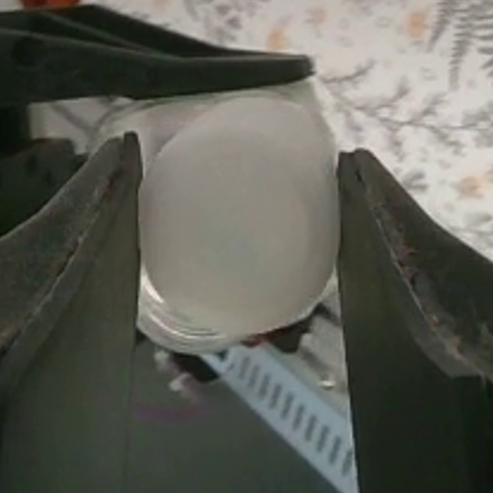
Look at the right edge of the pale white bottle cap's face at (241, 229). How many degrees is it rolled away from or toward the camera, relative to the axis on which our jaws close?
1 deg toward the camera

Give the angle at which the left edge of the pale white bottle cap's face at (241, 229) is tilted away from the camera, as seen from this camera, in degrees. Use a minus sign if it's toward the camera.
2

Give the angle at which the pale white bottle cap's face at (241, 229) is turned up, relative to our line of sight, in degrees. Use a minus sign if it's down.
-14

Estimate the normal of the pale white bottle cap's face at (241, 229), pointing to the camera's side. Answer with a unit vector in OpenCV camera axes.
(-0.02, 0.26, -0.97)

